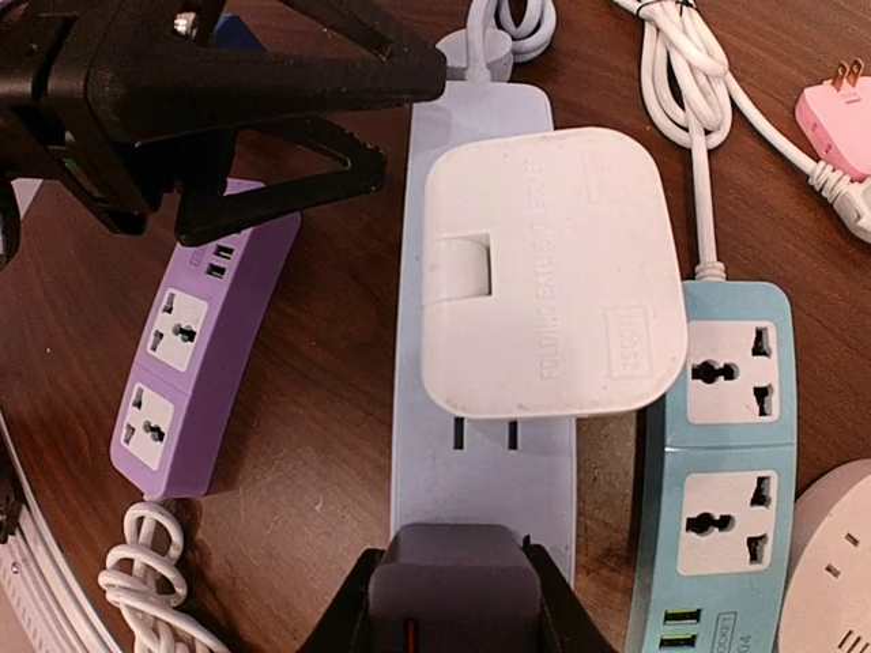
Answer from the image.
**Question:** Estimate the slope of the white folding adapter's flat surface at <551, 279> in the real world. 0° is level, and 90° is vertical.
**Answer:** 4°.

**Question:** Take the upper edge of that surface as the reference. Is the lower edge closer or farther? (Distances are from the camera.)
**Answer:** Closer.

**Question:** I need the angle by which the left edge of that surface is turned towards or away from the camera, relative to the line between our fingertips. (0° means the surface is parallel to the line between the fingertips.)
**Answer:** Away from the camera by 17°.

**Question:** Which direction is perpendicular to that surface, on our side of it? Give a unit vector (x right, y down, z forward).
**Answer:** (-0.33, -0.24, -0.91)

